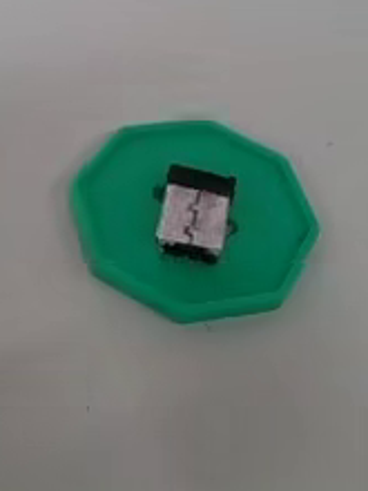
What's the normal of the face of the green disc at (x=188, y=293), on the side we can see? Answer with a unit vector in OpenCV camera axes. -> x=0.18, y=-0.59, z=-0.79
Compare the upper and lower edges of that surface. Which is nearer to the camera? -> lower
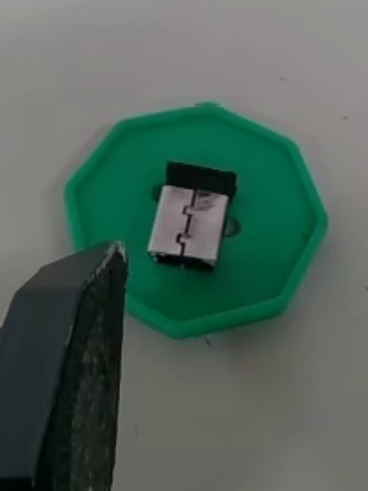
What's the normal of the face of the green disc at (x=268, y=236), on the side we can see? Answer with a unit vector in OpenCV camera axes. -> x=0.01, y=-0.47, z=-0.89
